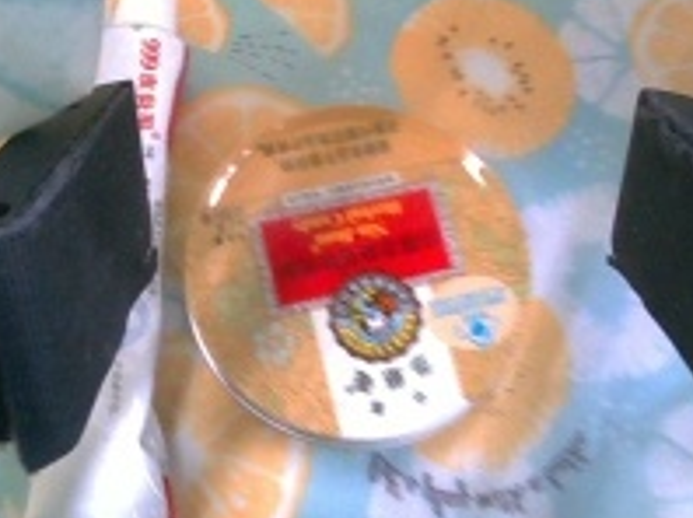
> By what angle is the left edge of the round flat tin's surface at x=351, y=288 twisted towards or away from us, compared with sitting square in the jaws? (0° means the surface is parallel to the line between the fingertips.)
4 degrees towards
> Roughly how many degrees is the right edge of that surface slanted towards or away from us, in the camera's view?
6 degrees away
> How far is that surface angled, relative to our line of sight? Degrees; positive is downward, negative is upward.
-14
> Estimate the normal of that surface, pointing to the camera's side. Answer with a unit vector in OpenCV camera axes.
(0.09, -0.28, -0.95)
